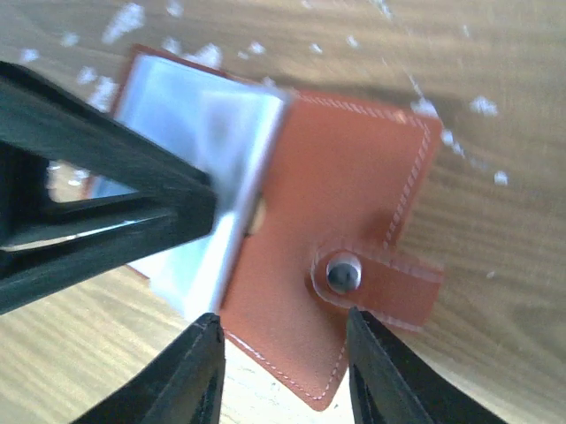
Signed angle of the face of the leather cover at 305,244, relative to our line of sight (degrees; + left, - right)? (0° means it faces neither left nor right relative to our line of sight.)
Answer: 22
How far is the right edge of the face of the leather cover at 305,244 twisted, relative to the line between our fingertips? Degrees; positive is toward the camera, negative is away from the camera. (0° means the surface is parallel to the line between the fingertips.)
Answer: 25
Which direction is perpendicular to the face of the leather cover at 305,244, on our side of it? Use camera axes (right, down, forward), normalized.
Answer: [-0.44, -0.07, -0.90]
